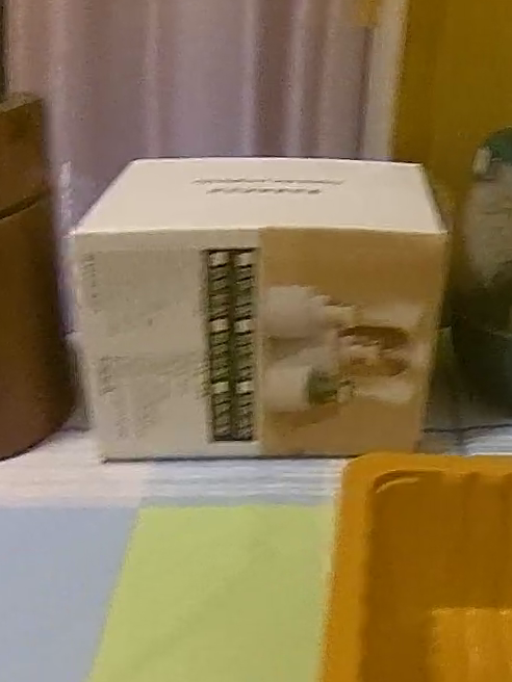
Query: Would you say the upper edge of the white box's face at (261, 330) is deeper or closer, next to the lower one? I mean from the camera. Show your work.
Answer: Normal (right, down, forward): x=-0.08, y=0.42, z=-0.90
Result: closer
